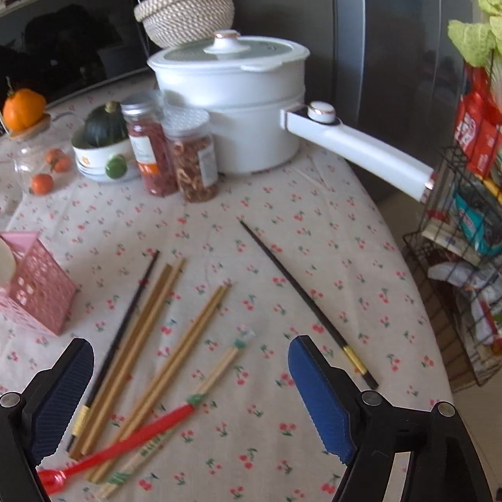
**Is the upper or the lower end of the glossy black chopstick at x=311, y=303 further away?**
the upper end

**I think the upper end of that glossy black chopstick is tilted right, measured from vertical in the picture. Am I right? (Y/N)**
N

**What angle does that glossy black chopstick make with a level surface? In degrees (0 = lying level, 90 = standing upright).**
1°

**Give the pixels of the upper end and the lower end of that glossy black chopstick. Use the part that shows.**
x=239, y=220 and x=376, y=389

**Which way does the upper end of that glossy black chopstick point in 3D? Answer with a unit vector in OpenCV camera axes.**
x=-0.53, y=-0.64, z=0.55

